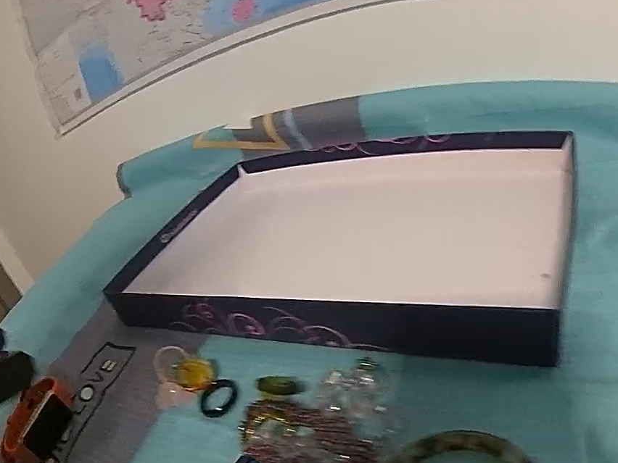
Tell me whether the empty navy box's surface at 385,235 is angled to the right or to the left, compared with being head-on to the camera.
Left
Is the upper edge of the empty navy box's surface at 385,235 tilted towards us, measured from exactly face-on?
Nope
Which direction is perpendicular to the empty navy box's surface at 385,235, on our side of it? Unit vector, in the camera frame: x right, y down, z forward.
x=-0.34, y=-0.82, z=-0.46
